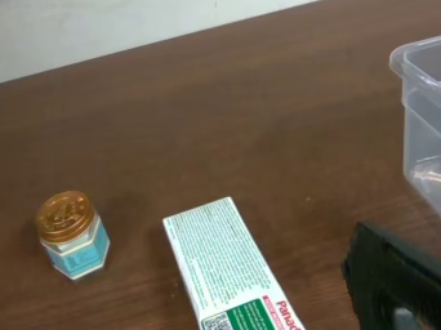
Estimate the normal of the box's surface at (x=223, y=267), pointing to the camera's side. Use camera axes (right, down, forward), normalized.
[-0.14, -0.78, -0.61]
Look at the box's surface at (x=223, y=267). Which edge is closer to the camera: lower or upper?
Lower
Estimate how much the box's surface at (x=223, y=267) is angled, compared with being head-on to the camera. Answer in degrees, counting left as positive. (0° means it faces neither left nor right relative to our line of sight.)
9
